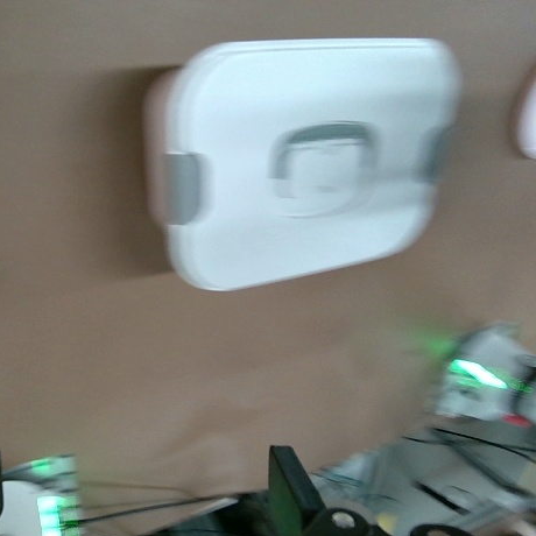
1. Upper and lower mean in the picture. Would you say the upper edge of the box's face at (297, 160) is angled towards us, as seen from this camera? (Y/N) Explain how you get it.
Normal (right, down, forward): [0.56, 0.39, -0.74]
Result: Y
